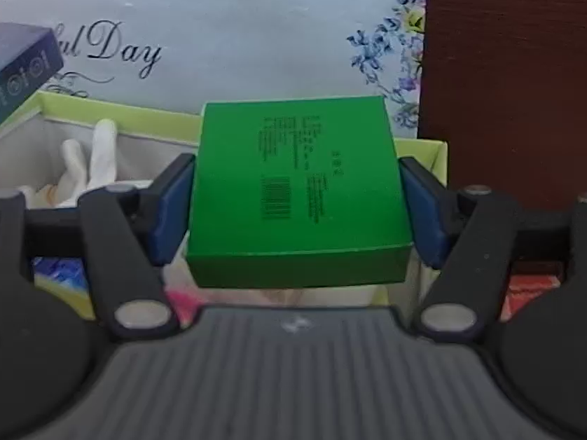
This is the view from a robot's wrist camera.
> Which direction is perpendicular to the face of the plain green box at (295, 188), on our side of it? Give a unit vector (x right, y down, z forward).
x=-0.05, y=-0.53, z=-0.85
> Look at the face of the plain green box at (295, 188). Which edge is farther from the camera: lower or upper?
the upper edge
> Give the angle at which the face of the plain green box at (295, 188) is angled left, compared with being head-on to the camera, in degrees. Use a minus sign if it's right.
3
